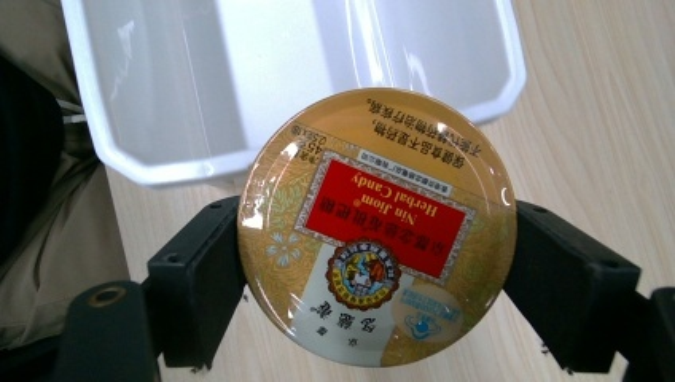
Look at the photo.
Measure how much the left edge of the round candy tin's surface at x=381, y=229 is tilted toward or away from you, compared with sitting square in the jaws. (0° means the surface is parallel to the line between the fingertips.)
Toward me by 1 degree

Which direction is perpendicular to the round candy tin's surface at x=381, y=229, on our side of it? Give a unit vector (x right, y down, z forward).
x=0.03, y=0.02, z=-1.00

